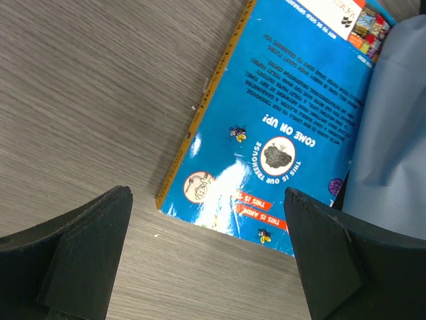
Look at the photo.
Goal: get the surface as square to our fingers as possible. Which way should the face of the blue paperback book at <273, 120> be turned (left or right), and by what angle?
Turn it left by 19 degrees
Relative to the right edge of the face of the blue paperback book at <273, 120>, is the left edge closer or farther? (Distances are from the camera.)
Closer
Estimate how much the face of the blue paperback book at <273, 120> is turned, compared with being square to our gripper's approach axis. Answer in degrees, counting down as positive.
-35
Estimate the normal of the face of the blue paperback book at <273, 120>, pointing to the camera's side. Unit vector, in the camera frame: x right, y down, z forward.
(0.29, 0.25, -0.92)
